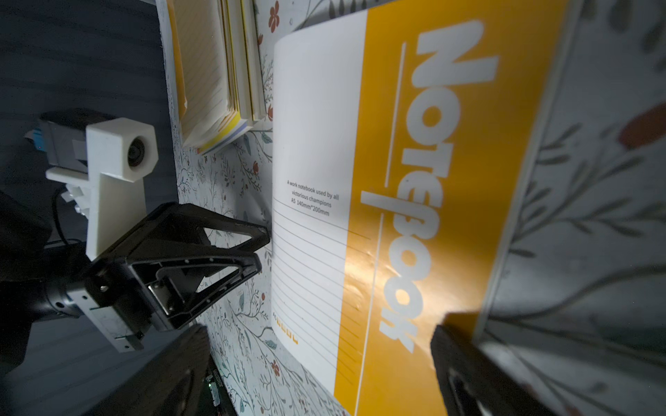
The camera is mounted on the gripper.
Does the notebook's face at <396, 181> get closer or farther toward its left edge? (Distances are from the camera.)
farther
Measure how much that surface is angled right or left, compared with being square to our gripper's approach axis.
left by 44°
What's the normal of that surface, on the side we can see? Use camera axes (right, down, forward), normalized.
(-0.65, 0.16, -0.74)
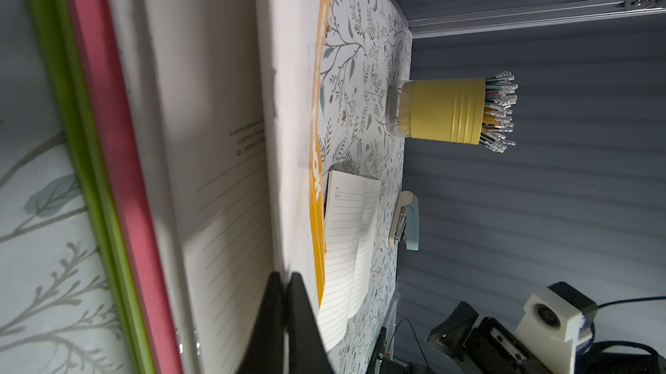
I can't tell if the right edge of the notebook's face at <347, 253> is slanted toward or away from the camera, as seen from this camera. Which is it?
away from the camera
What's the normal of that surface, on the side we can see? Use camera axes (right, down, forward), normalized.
(0.92, 0.17, -0.35)
